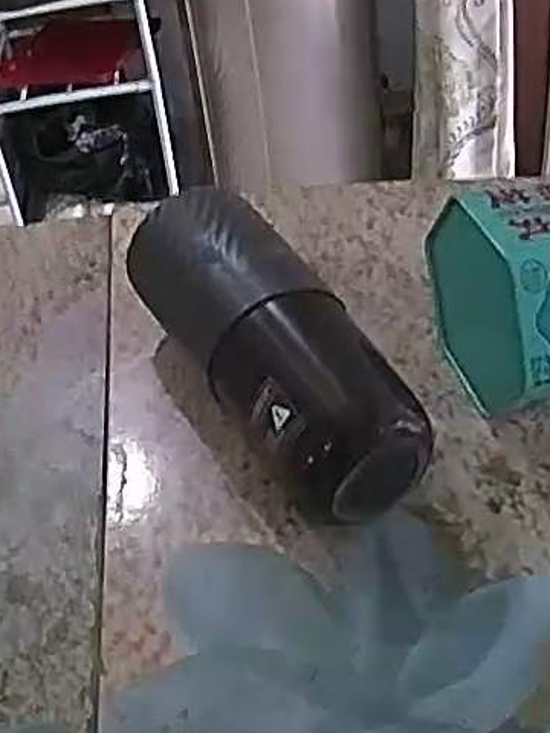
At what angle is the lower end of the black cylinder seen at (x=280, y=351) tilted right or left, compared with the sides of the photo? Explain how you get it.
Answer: Ends: lower (x=391, y=506); upper (x=162, y=202)
Result: 37 degrees right
